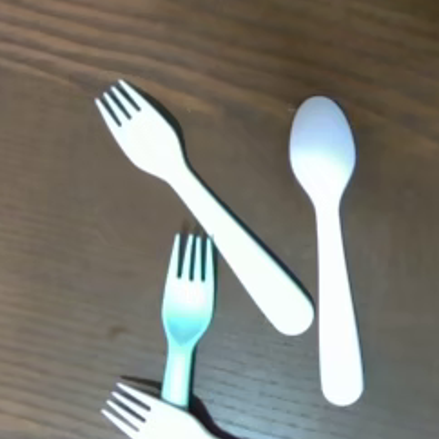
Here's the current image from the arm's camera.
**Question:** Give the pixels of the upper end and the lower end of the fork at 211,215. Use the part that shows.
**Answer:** 107,88 and 306,329

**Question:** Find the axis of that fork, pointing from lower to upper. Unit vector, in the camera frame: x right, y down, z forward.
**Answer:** x=-0.63, y=-0.77, z=0.14

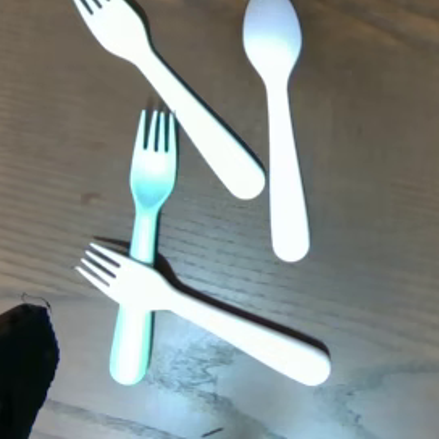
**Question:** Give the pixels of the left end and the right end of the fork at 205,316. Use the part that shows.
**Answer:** 81,258 and 329,373

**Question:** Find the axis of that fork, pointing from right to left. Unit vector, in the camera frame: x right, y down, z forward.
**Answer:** x=-0.90, y=-0.44, z=-0.05

